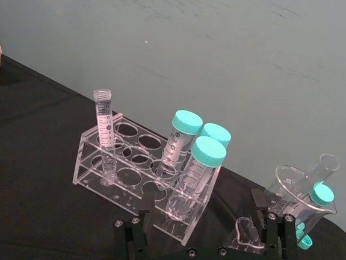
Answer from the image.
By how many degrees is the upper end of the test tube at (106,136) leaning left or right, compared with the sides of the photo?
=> 5° left
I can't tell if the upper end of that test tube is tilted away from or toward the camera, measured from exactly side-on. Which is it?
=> toward
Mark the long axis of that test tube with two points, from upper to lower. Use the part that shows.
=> (102,89) and (110,184)
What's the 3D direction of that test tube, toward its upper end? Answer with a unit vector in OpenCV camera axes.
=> [0.01, -0.93, -0.37]
